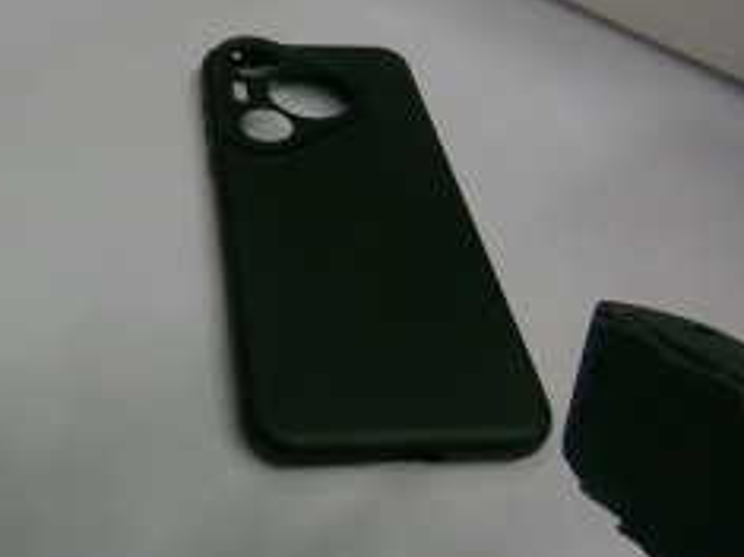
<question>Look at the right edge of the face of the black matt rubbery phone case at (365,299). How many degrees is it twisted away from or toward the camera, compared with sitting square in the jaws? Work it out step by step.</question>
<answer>Normal (right, down, forward): [0.27, -0.61, -0.75]
Line between the fingertips: [0.96, 0.01, 0.29]
Result: 2° away.</answer>
